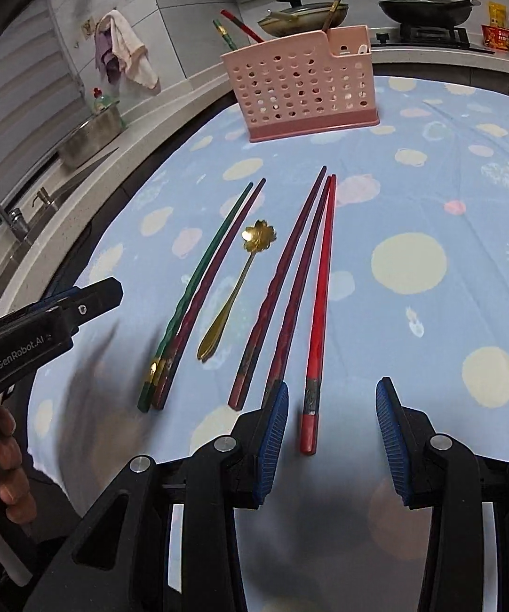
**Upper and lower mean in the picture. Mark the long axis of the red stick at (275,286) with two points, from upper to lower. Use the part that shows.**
(325,166) and (234,409)

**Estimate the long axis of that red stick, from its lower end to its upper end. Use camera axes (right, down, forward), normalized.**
[0.32, -0.82, 0.47]

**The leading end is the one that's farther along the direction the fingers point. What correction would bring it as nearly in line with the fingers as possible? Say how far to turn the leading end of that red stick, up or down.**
Turn it down by 44 deg.

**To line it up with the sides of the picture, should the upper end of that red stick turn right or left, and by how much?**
Turn it left by 21 deg.

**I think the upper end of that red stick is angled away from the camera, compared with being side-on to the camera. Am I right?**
Yes.

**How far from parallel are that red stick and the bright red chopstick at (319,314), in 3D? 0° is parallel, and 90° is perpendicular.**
8 deg.

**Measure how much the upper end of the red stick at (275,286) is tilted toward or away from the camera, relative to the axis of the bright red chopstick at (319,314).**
Toward the camera by 4 deg.

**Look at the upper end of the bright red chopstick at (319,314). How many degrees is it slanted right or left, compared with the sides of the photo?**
Right by 6 deg.

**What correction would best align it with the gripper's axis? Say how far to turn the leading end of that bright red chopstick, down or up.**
Turn it down by 43 deg.

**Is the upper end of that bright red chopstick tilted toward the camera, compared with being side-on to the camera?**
No.

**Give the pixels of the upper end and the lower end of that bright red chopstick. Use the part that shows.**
(334,174) and (306,454)

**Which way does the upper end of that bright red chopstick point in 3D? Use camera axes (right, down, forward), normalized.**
[0.20, -0.82, 0.53]

